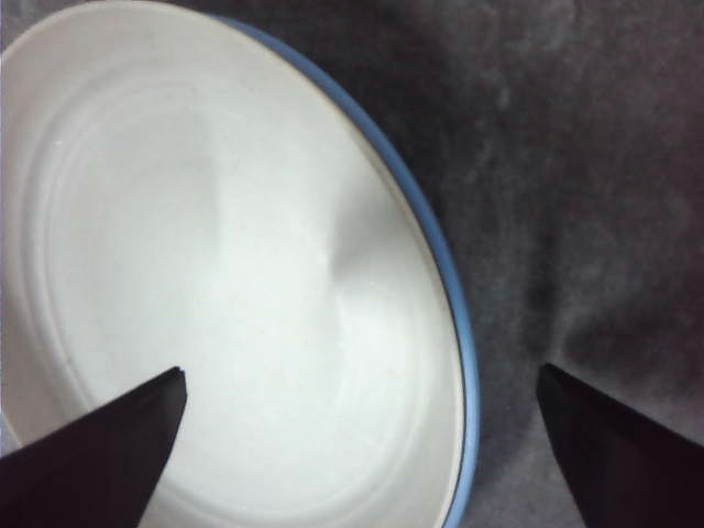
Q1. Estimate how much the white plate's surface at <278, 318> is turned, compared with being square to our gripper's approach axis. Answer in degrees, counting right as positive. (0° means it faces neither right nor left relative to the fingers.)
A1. -30

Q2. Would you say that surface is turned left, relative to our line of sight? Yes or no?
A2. yes

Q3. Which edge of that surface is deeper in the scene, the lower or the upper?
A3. lower

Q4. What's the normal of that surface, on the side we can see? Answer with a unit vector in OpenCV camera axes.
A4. (-0.50, 0.24, -0.83)

